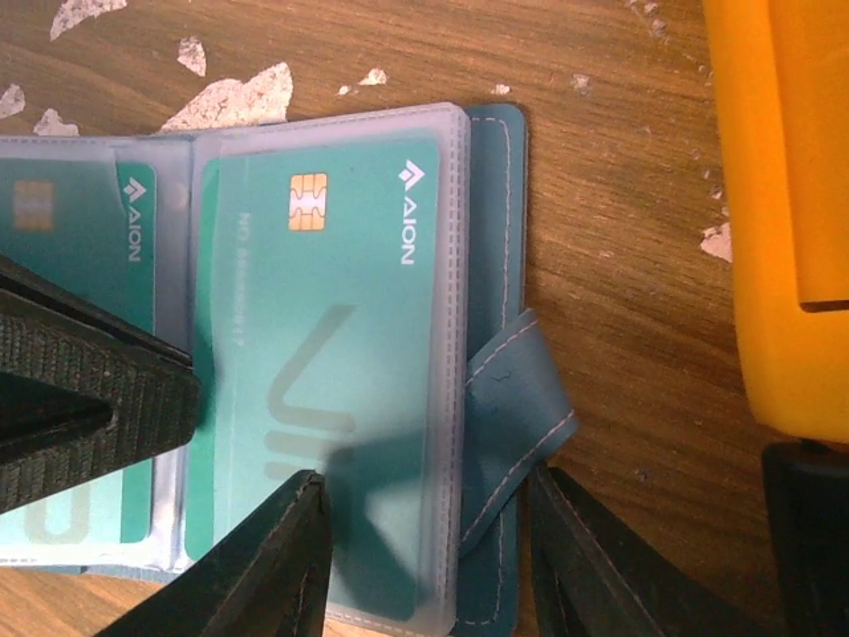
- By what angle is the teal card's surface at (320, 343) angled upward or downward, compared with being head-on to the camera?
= 0°
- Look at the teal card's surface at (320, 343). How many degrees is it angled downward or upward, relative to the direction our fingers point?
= 29° up
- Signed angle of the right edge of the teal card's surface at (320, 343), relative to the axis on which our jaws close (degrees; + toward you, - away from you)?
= 18
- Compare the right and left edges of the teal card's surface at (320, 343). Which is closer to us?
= Right
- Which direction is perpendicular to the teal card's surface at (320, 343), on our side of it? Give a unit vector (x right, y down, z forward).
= [-0.31, -0.05, -0.95]
